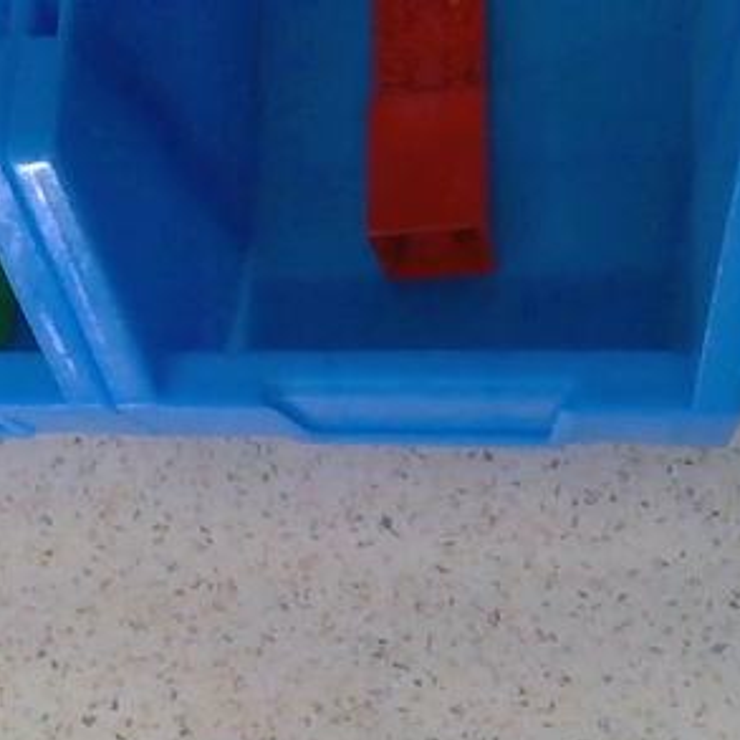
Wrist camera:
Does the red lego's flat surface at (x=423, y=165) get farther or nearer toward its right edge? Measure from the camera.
Nearer
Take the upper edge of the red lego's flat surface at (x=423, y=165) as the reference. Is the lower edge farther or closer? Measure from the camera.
Closer
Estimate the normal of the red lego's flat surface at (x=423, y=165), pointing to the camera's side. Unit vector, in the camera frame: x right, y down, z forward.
x=-0.17, y=-0.30, z=-0.94
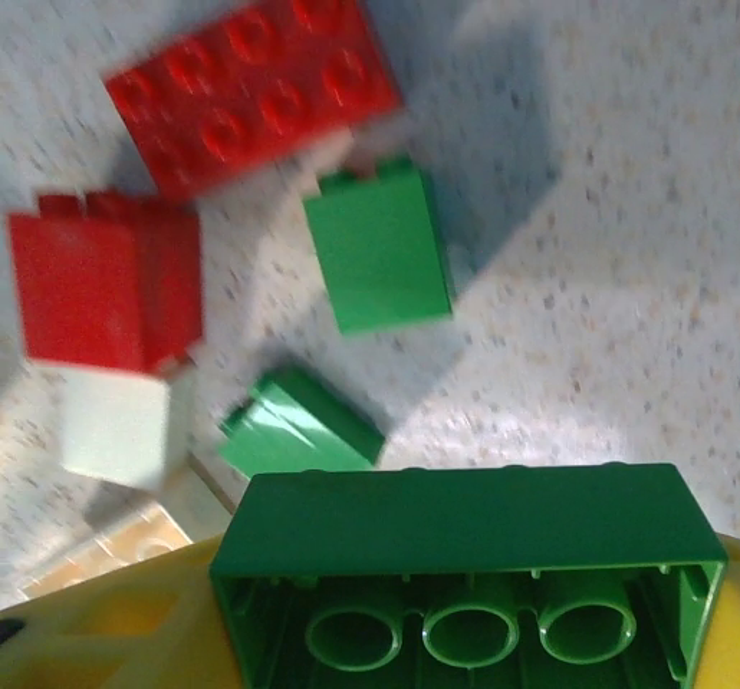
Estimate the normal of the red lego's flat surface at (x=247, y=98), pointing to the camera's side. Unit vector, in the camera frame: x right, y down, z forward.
x=-0.21, y=0.31, z=-0.93
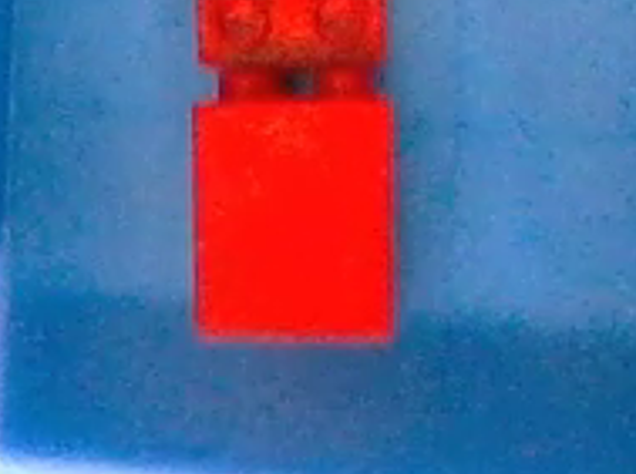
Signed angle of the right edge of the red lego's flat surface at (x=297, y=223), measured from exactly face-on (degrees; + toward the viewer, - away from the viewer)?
3
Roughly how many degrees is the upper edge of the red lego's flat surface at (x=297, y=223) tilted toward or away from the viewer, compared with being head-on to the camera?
5 deg toward
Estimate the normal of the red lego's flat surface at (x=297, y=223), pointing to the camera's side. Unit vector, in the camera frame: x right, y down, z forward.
x=-0.04, y=0.09, z=-0.99
